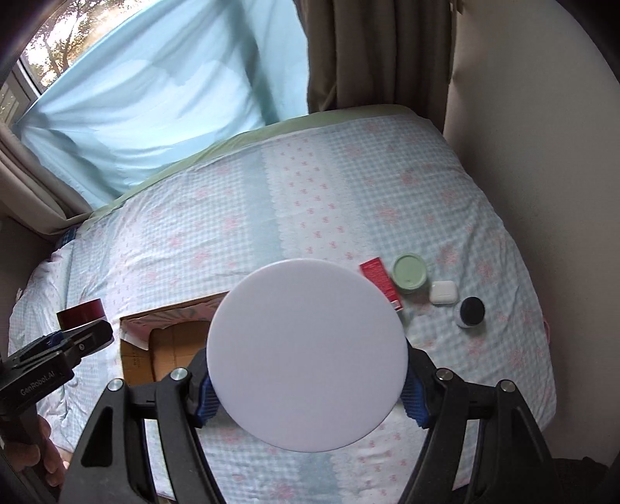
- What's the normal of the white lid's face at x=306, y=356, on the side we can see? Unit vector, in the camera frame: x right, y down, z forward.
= x=-0.05, y=-0.29, z=-0.96
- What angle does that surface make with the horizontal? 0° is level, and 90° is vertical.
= 10°
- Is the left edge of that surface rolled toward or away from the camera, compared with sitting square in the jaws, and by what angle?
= away by 3°
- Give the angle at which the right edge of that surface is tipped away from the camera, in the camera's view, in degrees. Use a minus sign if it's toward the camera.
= -4
